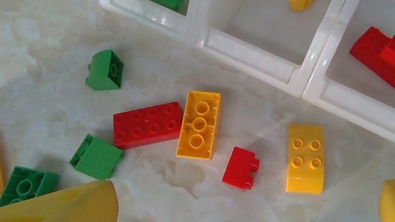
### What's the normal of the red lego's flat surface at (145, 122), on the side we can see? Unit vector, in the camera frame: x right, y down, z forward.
(-0.21, -0.31, -0.93)

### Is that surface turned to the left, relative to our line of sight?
yep

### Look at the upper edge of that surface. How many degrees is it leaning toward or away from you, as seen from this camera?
away from me by 18 degrees

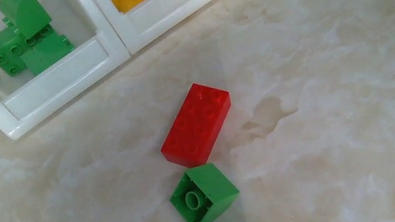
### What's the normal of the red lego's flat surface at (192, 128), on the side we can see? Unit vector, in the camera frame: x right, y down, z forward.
(-0.18, -0.51, -0.84)

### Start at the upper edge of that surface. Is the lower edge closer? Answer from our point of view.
yep

